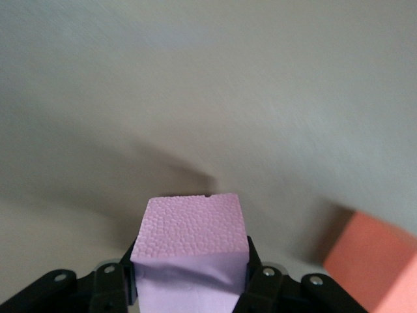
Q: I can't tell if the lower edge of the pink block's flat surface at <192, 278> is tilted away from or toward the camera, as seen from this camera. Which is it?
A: Away
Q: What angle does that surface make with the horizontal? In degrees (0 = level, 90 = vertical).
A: 4°
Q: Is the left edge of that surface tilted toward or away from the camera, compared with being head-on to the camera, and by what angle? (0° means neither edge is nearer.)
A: 0°
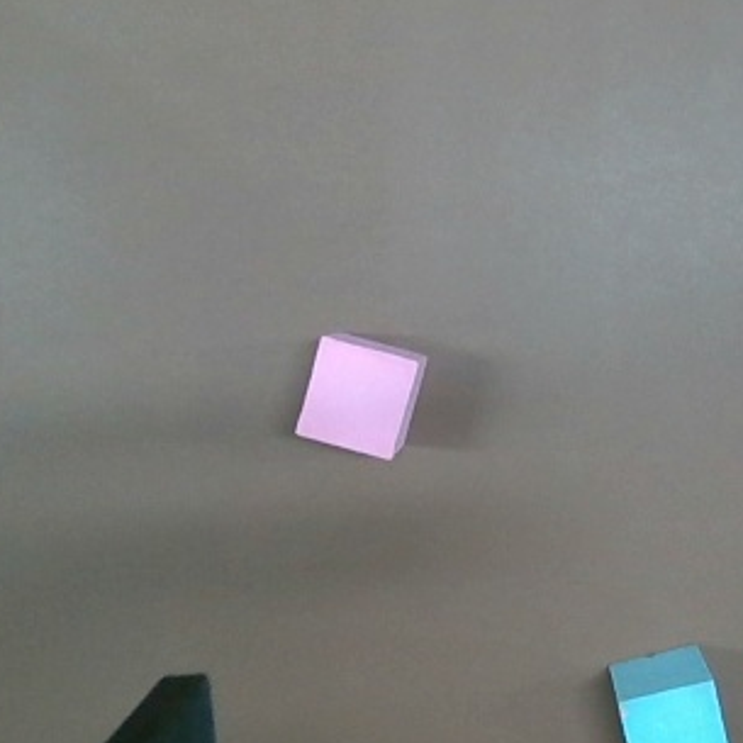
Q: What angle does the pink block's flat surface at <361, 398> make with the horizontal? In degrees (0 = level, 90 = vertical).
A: 4°
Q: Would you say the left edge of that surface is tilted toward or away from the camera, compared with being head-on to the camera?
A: Away
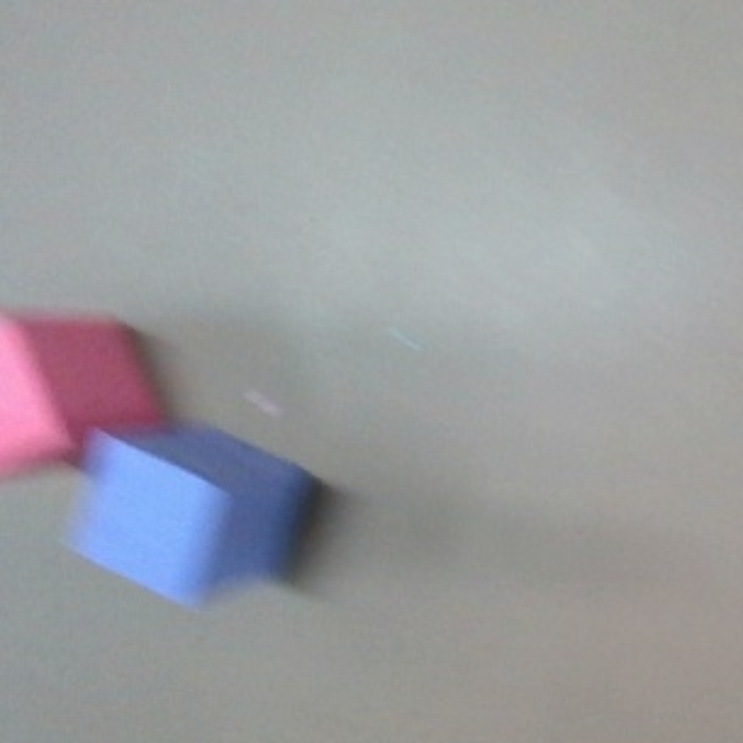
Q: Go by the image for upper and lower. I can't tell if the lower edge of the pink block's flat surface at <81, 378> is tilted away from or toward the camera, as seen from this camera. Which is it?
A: Toward
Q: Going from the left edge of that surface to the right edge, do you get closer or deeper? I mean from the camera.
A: Deeper
